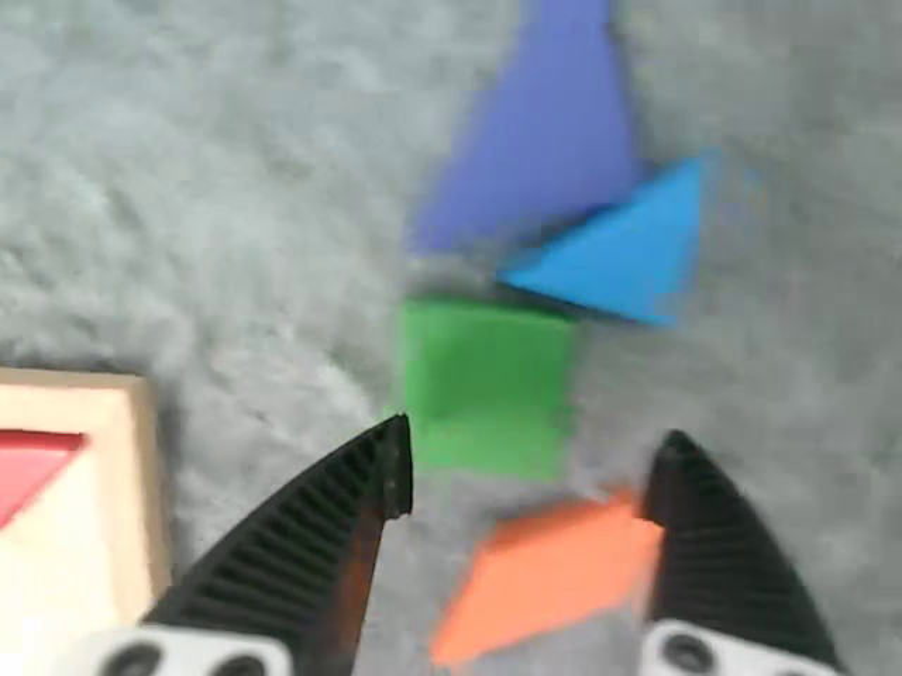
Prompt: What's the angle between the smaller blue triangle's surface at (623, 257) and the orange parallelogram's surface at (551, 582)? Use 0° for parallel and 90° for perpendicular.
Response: 6°

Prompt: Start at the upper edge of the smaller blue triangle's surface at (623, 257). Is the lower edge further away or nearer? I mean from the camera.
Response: further away

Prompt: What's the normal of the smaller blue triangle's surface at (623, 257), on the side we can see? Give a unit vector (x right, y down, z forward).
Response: [-0.01, 0.26, -0.97]

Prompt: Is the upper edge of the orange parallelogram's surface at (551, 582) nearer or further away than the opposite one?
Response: nearer

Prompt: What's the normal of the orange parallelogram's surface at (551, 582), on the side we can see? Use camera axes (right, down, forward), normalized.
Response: [0.05, 0.34, -0.94]

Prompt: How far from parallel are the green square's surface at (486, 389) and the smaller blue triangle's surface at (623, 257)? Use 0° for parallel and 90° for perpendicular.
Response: 1°

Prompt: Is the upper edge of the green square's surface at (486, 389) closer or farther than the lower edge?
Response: closer

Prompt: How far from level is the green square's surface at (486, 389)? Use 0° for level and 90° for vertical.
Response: 2°

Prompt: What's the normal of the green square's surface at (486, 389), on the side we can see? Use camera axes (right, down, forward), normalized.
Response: [-0.02, 0.27, -0.96]

